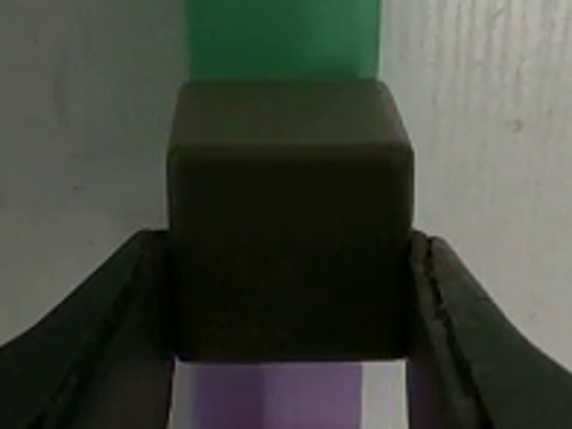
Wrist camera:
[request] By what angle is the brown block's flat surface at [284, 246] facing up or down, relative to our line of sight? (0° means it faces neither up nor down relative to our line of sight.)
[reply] 25 degrees down
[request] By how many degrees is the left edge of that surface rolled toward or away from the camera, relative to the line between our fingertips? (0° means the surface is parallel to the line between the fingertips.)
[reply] 3 degrees toward
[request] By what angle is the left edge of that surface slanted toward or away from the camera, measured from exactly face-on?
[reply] 1 degree toward
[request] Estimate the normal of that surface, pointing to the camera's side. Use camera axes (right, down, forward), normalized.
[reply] x=0.01, y=0.39, z=-0.92
